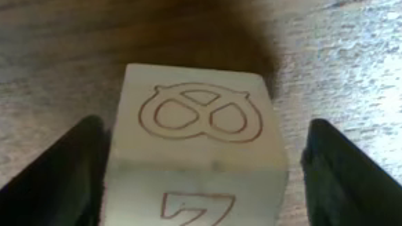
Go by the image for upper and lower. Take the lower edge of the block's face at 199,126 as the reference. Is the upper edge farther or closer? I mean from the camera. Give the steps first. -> Normal (right, down, forward): x=0.12, y=-0.77, z=-0.63
Result: farther
